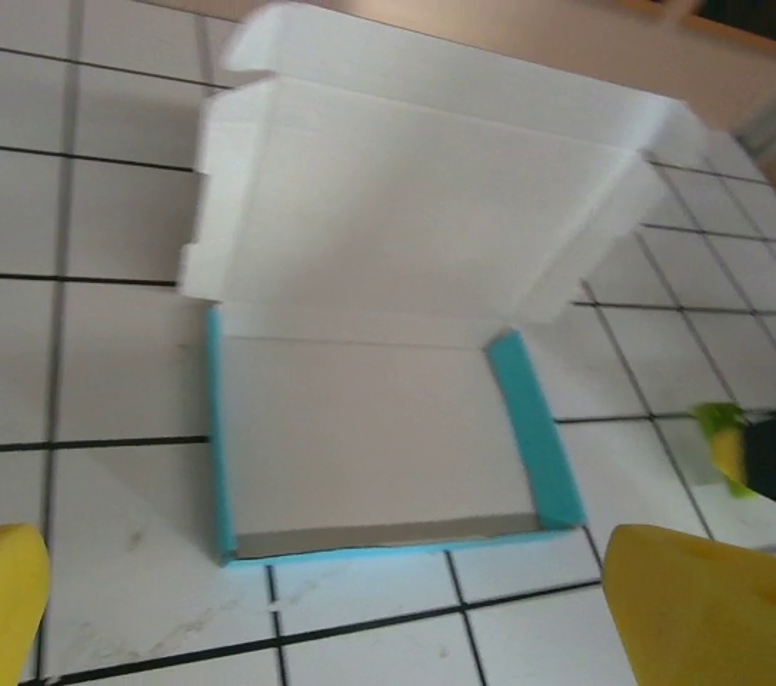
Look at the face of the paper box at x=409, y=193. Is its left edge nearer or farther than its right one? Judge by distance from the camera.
Nearer
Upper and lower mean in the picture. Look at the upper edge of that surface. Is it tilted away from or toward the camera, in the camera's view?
Toward
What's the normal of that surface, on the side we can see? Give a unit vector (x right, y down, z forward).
(0.24, 0.79, -0.56)
